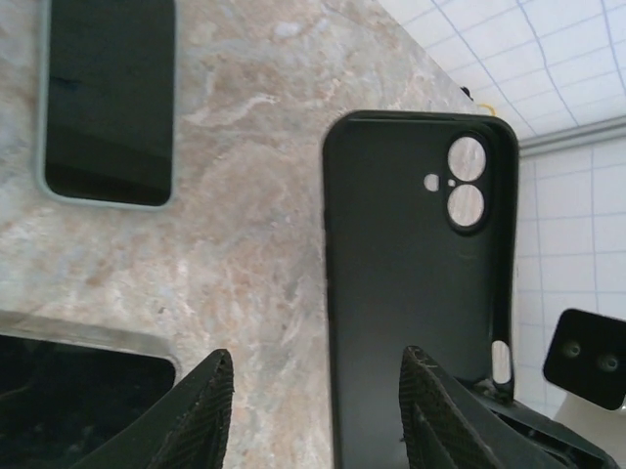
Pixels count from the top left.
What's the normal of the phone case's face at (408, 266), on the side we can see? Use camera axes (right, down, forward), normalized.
(0.36, 0.08, -0.93)
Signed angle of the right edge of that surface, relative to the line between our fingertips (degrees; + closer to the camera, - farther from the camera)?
-21
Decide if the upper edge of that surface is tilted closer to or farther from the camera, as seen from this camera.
closer
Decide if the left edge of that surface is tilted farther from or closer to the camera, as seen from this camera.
closer
